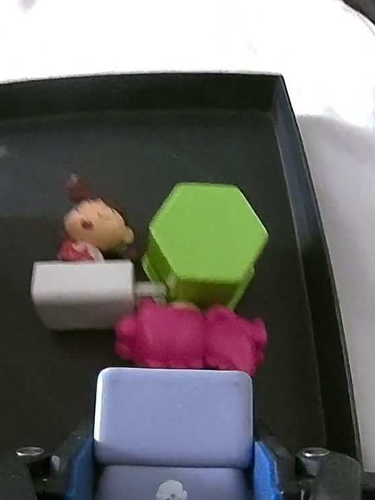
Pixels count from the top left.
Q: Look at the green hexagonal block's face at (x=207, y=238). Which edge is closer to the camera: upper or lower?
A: Lower
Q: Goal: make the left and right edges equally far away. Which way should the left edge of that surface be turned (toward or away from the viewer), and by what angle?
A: Turn it away from the viewer by 8°
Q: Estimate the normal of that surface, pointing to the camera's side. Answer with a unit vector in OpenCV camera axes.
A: (0.08, -0.40, -0.91)
